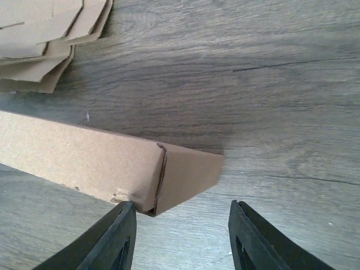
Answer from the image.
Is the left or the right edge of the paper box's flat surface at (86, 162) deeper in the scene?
The left edge
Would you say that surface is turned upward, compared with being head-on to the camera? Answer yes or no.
Yes
